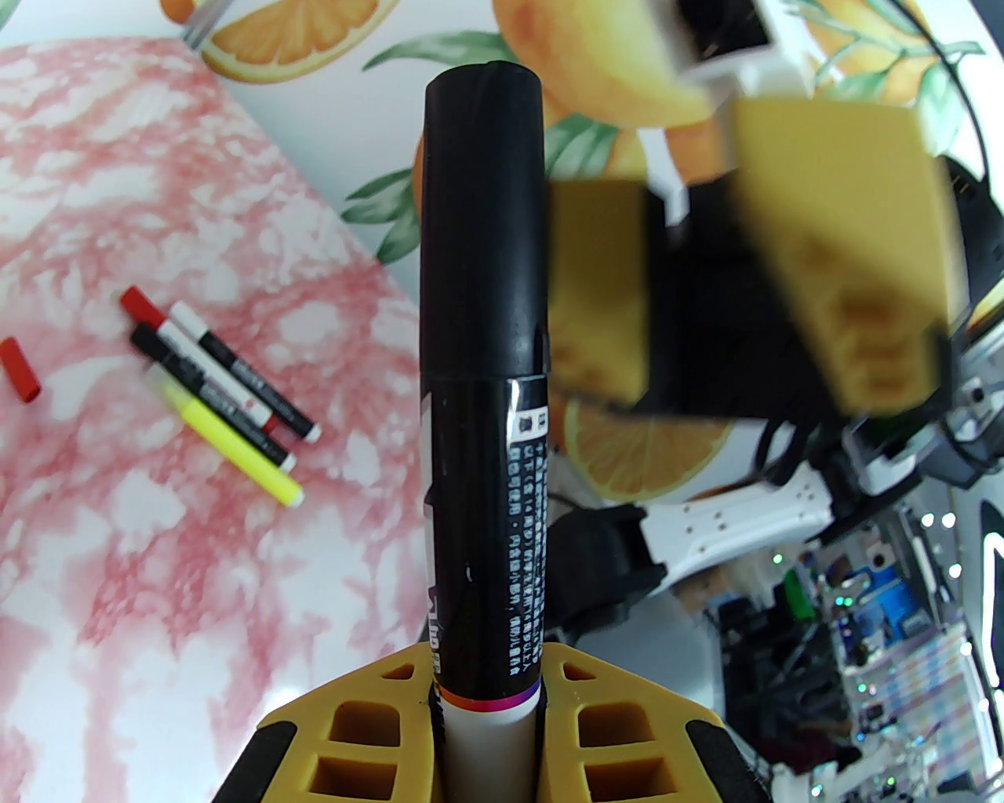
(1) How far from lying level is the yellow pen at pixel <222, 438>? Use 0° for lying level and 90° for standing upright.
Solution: 1°
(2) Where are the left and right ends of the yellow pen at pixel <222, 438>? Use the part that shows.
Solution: <148, 369> and <301, 503>
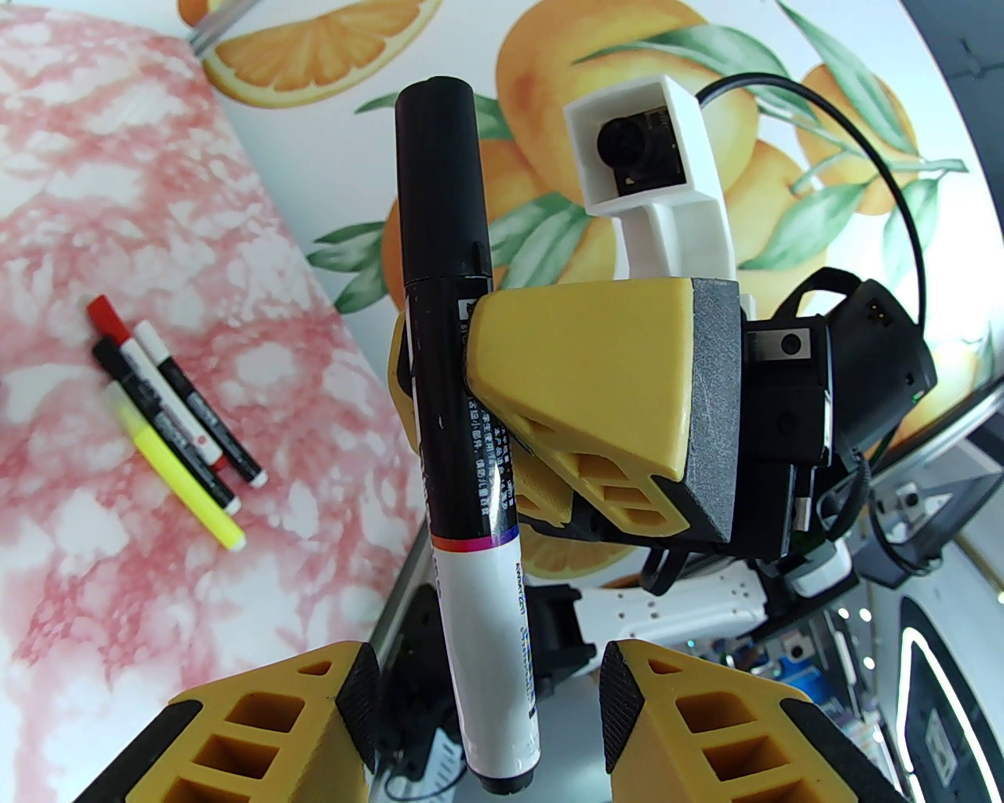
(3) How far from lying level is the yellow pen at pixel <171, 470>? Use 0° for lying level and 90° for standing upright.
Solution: 2°
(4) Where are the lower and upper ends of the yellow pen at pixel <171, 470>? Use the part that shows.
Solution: <243, 548> and <107, 387>
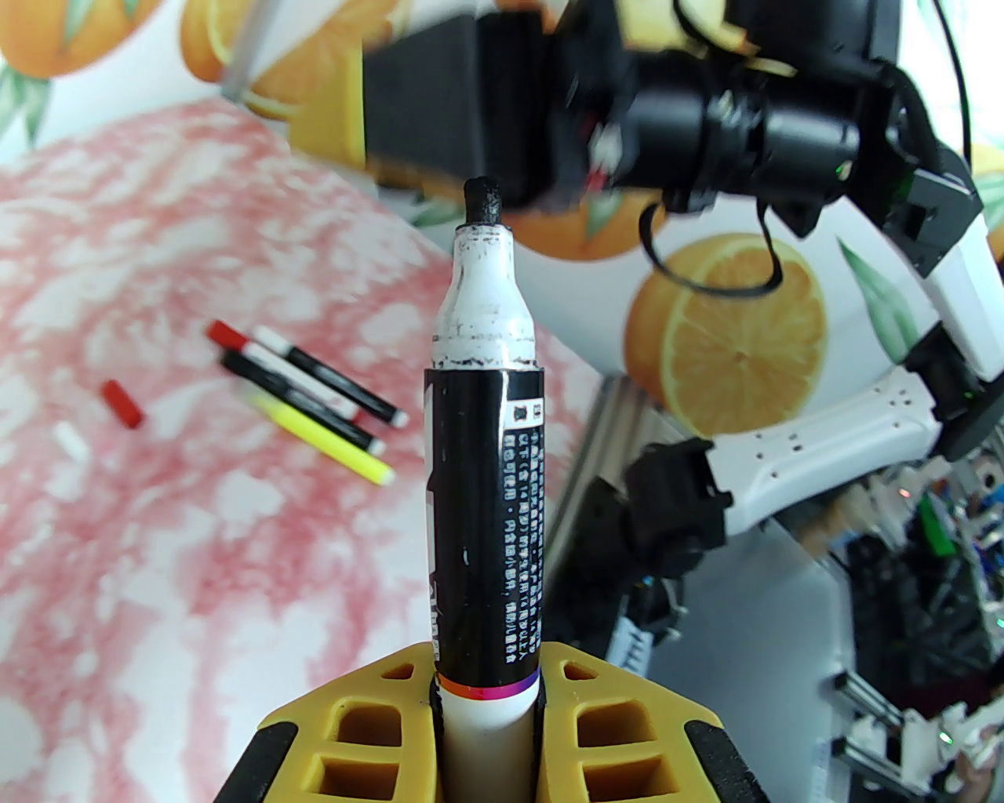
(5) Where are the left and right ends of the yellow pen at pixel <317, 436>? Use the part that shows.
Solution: <244, 388> and <392, 481>
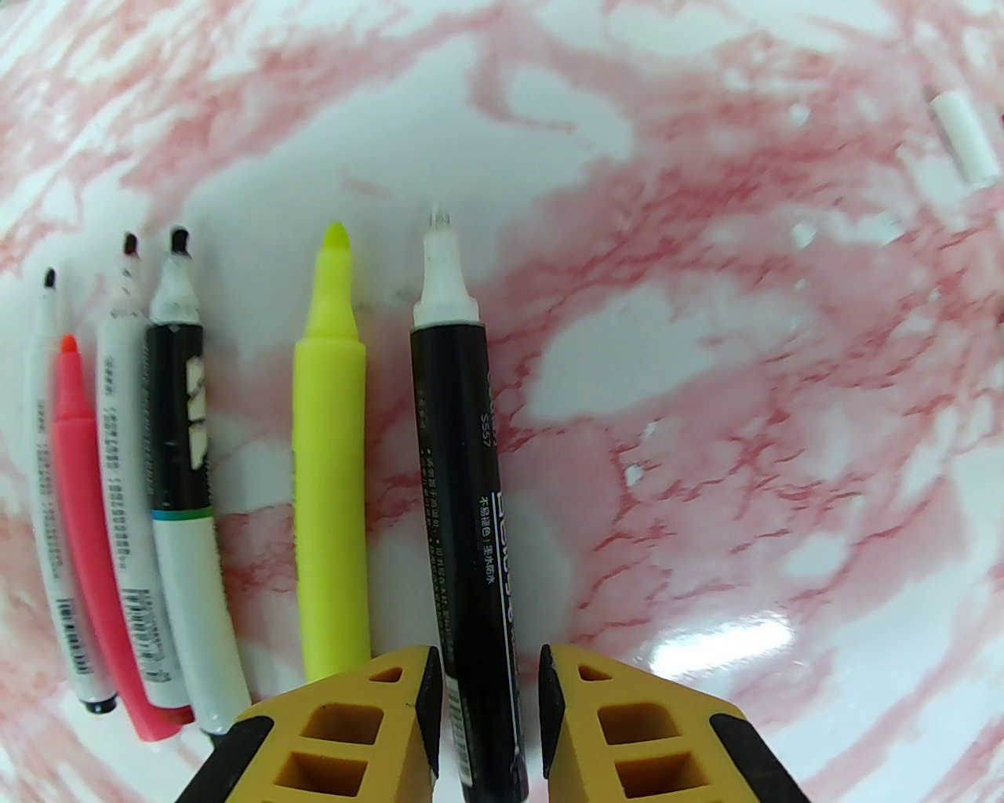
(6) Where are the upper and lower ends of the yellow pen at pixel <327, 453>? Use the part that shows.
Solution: <338, 223> and <339, 681>
